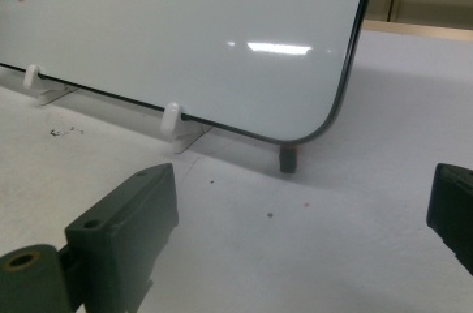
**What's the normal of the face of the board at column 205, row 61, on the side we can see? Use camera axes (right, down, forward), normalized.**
(-0.51, 0.06, -0.86)

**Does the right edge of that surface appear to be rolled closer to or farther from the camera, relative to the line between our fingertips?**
Closer to the camera

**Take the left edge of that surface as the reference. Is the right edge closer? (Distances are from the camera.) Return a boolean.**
True

